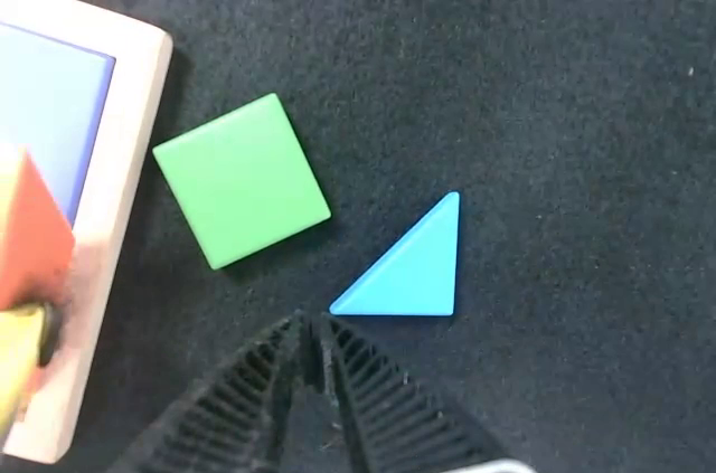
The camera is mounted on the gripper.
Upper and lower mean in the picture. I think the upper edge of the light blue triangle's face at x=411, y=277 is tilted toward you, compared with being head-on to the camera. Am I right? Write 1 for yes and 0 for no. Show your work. Normal (right, down, forward): [0.08, 0.09, -0.99]
Result: 1
